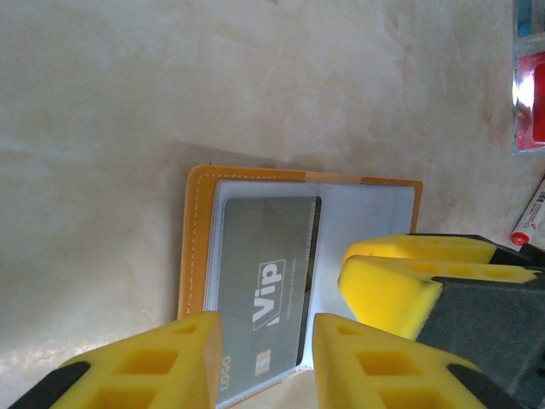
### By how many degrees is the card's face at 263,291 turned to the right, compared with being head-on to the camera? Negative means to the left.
40

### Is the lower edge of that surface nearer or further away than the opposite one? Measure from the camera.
Further away

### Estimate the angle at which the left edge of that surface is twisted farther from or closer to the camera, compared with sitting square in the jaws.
37° closer to the camera

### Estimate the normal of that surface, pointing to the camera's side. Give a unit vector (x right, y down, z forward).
[0.62, 0.16, -0.77]

